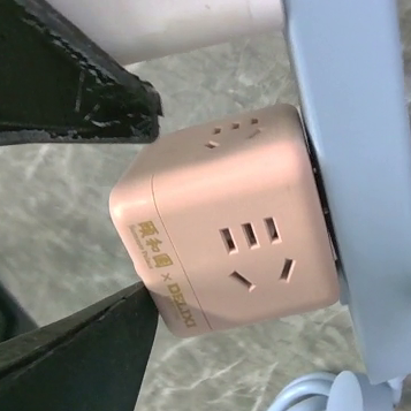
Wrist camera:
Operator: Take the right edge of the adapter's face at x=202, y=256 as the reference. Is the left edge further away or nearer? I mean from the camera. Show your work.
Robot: Normal (right, down, forward): (-0.15, 0.43, -0.89)
Result: further away
